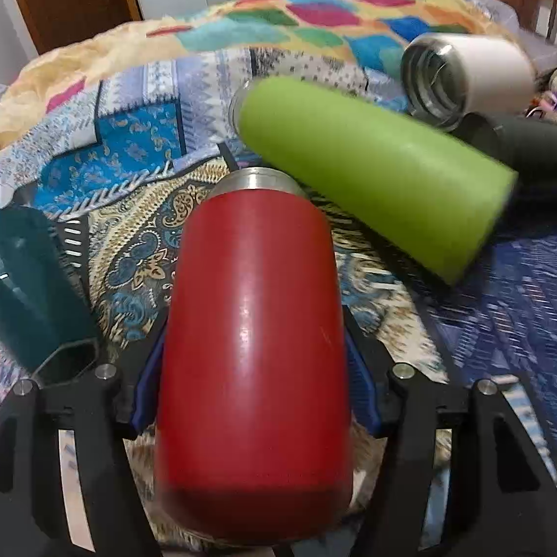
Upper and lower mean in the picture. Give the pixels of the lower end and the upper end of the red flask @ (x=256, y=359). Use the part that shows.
(x=253, y=544) and (x=260, y=168)
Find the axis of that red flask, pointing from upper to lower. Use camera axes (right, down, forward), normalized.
x=0.02, y=0.88, z=-0.47
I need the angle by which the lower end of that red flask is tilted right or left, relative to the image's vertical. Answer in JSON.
{"direction": "left", "degrees": 1}
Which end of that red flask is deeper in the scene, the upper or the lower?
The upper end.
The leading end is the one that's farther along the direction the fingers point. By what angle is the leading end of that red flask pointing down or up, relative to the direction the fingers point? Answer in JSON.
{"direction": "up", "degrees": 38}
